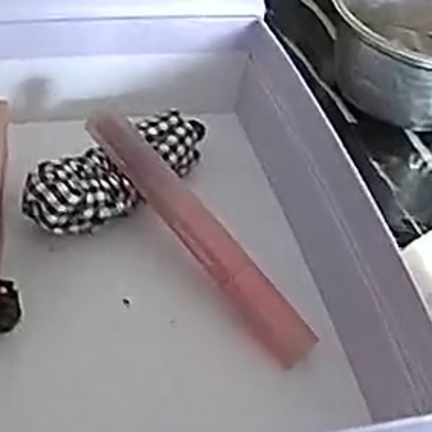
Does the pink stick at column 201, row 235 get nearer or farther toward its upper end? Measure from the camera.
Farther
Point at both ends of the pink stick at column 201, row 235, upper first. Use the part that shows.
column 96, row 113 and column 304, row 359
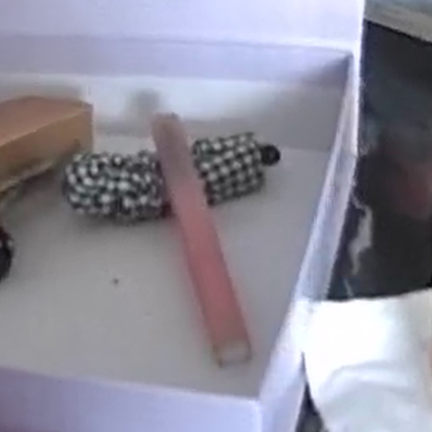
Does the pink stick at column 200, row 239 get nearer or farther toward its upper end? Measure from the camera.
Farther
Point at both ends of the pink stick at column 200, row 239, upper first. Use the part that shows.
column 162, row 114 and column 237, row 366
